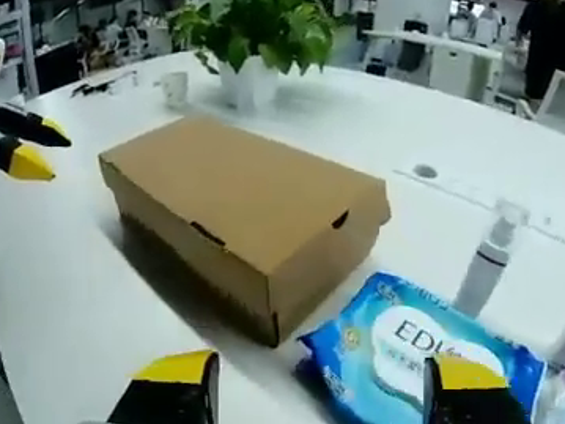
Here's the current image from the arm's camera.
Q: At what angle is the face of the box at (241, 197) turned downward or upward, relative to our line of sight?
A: Up by 56 degrees
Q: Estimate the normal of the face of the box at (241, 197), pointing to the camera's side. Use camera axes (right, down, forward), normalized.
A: x=-0.04, y=-0.79, z=-0.61
